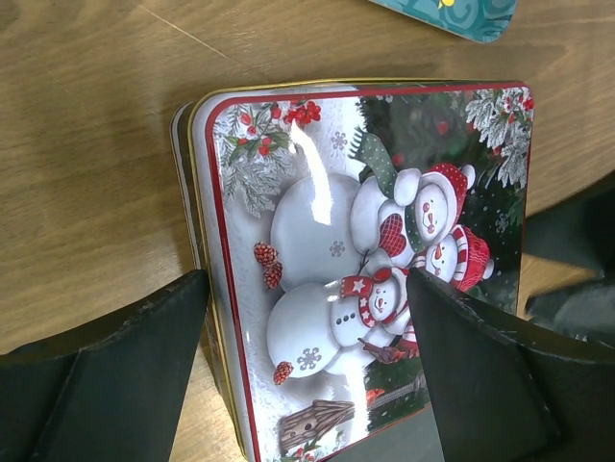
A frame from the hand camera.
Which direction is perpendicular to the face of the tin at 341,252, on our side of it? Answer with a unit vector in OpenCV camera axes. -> x=0.47, y=0.24, z=-0.85
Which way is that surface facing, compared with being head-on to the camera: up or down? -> down
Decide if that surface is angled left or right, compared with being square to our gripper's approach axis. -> right
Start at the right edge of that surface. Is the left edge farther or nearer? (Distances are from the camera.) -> nearer
